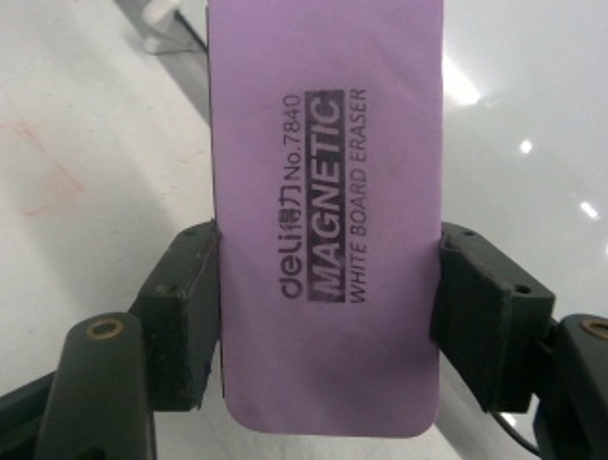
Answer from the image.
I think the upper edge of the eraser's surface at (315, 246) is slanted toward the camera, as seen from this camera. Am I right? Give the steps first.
Normal (right, down, forward): [-0.03, 0.13, -0.99]
Result: yep
